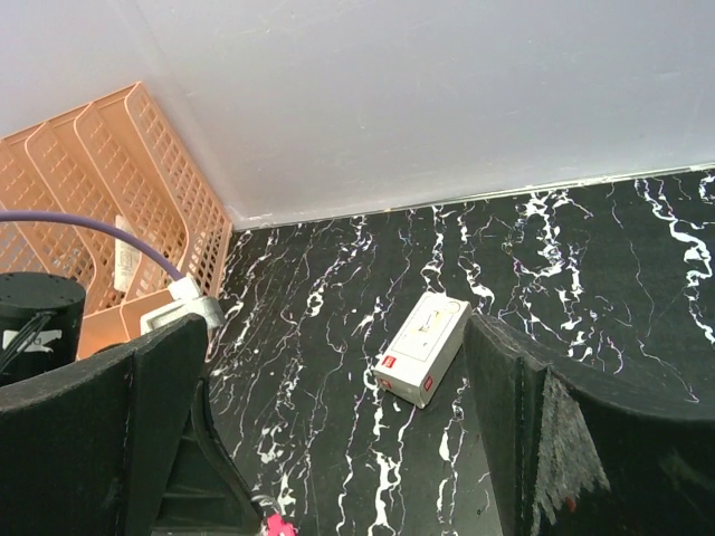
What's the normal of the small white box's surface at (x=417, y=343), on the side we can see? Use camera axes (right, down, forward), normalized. (-0.32, -0.69, -0.64)
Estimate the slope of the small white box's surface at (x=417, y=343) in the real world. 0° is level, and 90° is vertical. 0°.
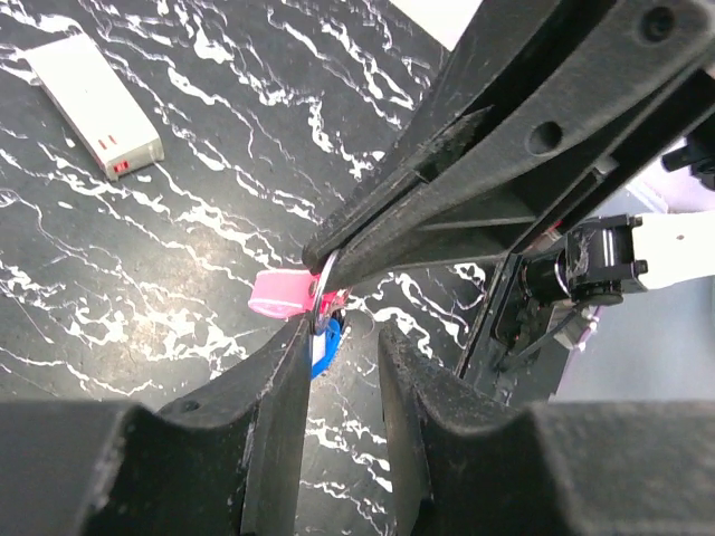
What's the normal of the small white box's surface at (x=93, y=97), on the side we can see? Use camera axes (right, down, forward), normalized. (0.37, -0.22, -0.90)
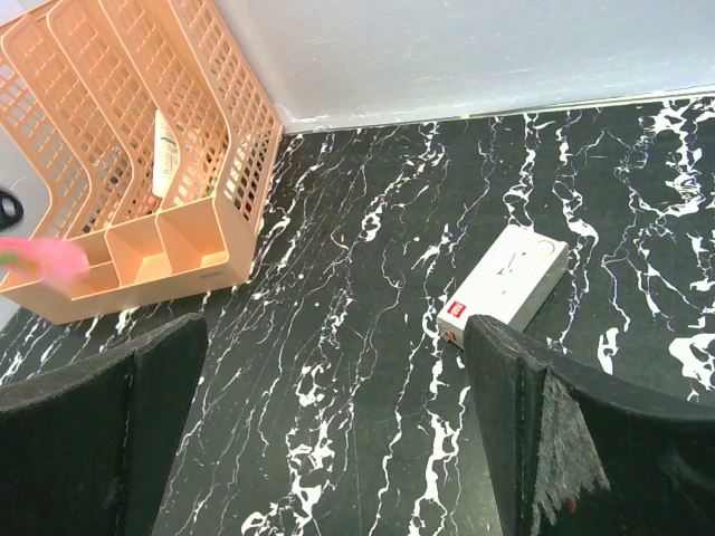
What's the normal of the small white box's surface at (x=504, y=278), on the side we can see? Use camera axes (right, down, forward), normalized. (-0.36, -0.58, -0.73)
